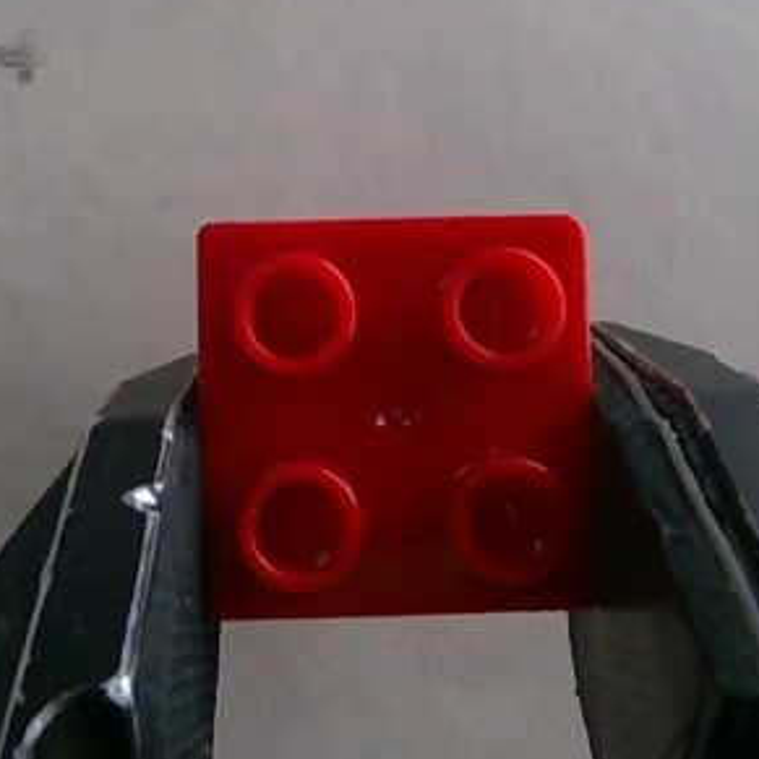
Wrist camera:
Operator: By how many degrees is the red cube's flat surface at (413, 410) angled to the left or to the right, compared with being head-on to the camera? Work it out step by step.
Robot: Normal (right, down, forward): x=0.05, y=0.08, z=-1.00
Result: Right by 5°
